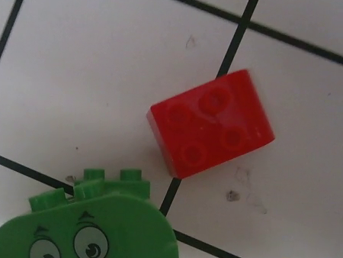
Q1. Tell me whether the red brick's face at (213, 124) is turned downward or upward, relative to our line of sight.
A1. Up.

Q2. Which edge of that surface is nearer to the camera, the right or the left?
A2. Left.

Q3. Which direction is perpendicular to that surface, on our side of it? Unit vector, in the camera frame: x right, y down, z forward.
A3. x=0.21, y=-0.18, z=-0.96

